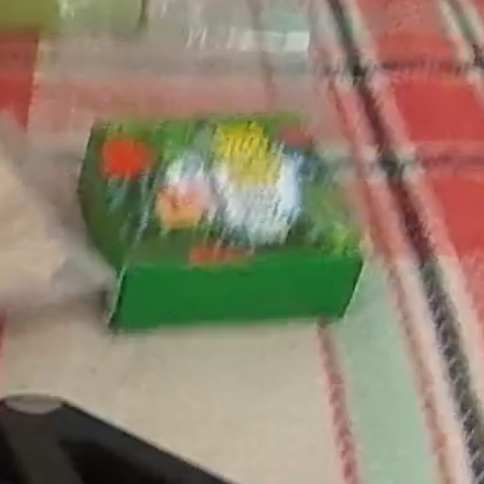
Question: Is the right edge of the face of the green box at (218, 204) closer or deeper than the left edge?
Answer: Deeper.

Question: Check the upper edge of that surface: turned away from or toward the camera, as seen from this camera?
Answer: Away from the camera.

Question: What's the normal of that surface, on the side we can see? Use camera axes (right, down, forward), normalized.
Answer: (0.16, -0.77, -0.62)

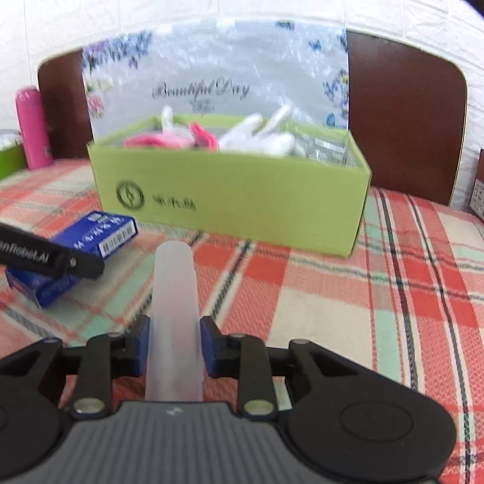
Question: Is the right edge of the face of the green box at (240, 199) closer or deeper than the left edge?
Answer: Closer.

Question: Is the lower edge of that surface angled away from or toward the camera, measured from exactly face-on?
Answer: Away from the camera.

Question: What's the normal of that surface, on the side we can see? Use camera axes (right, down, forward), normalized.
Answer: (-0.24, 0.57, -0.79)

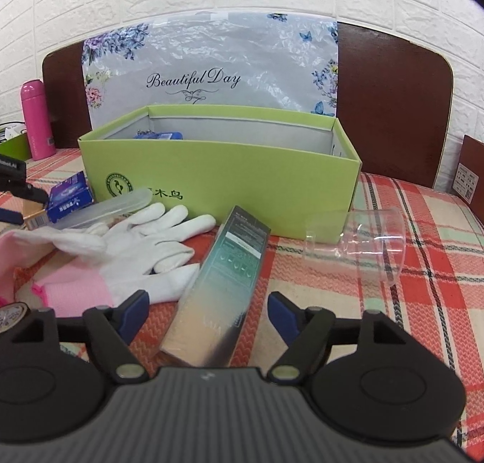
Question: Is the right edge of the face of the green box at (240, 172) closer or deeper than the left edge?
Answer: Closer.

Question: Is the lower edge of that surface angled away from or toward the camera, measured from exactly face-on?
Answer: Away from the camera.

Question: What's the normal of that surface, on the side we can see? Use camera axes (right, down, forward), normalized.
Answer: (-0.21, 0.61, -0.77)

